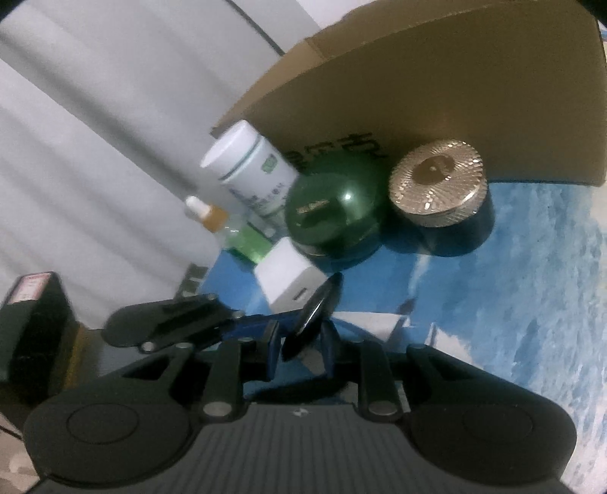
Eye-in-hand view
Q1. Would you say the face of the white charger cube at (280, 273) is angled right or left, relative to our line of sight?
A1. left

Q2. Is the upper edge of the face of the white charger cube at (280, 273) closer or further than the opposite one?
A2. further

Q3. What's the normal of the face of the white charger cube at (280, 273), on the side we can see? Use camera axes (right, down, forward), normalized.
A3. [-0.59, -0.55, -0.59]

